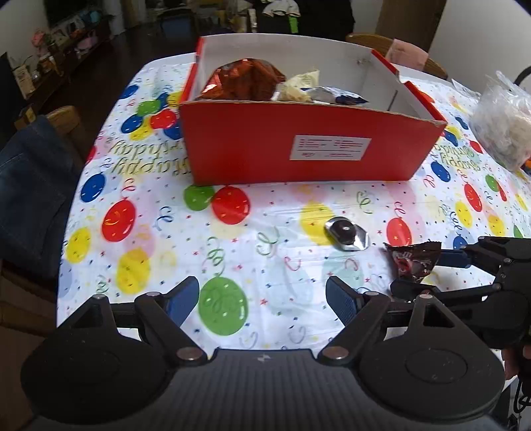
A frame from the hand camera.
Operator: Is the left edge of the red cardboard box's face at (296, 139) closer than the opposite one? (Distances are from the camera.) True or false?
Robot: True.
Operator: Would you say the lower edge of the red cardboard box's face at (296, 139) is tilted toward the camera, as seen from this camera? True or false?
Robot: False.
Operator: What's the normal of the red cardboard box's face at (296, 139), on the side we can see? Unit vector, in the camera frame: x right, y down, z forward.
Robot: (0.10, 0.87, -0.48)
